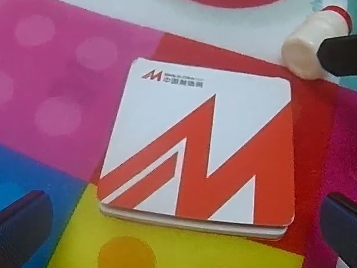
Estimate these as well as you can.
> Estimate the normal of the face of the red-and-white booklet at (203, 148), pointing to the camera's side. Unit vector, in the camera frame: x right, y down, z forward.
x=0.05, y=-0.54, z=-0.84
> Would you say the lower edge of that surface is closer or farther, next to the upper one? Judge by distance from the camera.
Closer.
